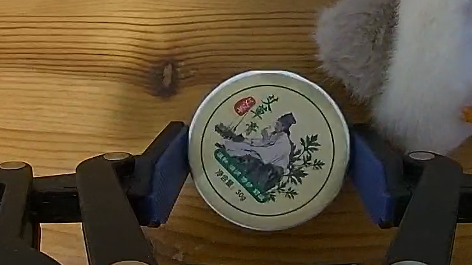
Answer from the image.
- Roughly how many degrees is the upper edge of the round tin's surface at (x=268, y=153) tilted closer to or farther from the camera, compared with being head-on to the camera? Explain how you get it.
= Normal (right, down, forward): (-0.12, 0.02, -0.99)
Result: Closer to the camera by 4°
